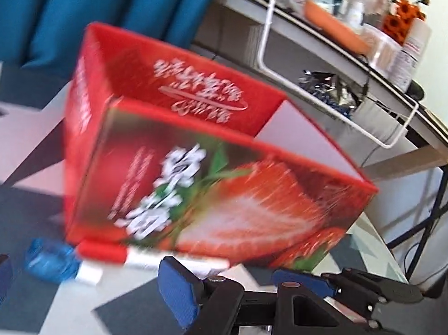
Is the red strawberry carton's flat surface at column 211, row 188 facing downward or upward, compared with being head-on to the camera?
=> Downward.
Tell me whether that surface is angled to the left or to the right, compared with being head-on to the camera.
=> To the right.
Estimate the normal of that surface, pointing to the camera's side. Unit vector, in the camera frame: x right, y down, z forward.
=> (0.35, 0.57, -0.74)
